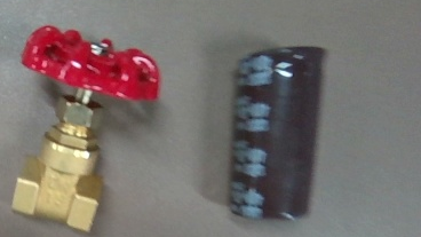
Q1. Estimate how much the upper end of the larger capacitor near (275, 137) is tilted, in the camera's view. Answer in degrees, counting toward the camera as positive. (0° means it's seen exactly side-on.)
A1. -1

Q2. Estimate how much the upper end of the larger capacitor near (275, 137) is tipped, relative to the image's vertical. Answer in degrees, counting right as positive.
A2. 4

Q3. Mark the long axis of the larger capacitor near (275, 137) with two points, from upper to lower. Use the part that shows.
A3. (280, 47) and (269, 219)

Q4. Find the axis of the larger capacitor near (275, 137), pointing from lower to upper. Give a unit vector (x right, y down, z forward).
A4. [-0.02, -1.00, 0.06]

